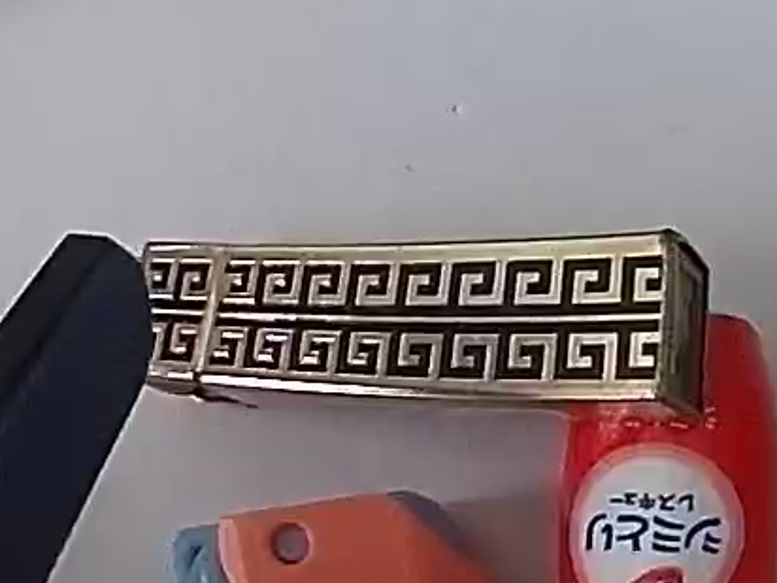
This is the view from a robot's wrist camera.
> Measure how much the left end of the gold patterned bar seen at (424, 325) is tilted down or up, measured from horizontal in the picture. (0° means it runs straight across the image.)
0 deg
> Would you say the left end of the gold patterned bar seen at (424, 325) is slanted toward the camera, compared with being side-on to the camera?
nope
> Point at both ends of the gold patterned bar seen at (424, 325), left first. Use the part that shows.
(139, 318) and (710, 316)
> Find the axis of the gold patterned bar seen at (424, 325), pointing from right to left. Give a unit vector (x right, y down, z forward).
(-0.86, 0.02, 0.51)
